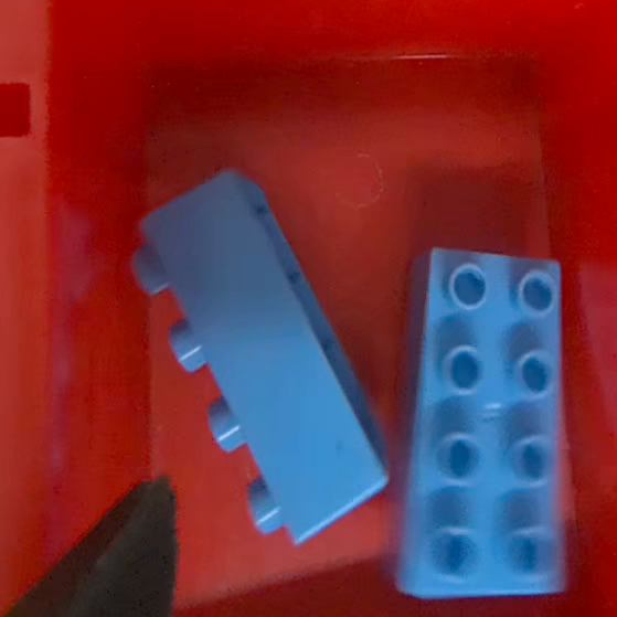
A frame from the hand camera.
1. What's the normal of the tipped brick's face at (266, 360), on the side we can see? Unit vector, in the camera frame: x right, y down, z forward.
x=-0.02, y=0.08, z=-1.00
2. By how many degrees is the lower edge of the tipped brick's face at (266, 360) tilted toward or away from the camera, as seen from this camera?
8° away from the camera
